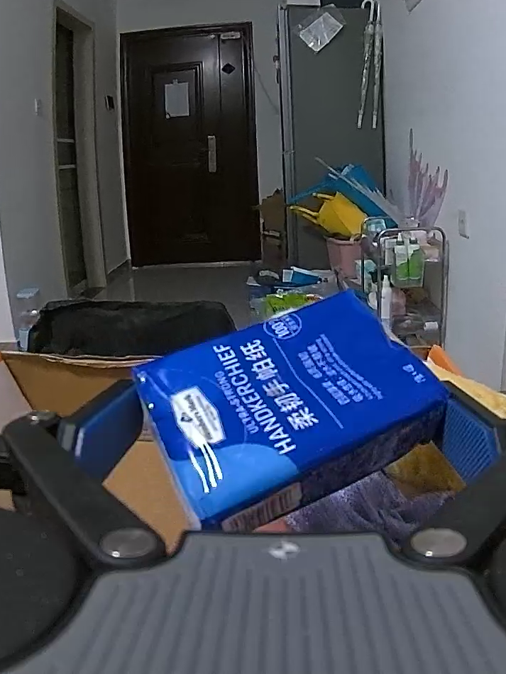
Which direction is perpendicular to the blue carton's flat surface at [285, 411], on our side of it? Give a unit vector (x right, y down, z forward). (-0.06, -0.70, -0.71)
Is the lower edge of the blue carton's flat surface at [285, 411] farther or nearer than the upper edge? nearer
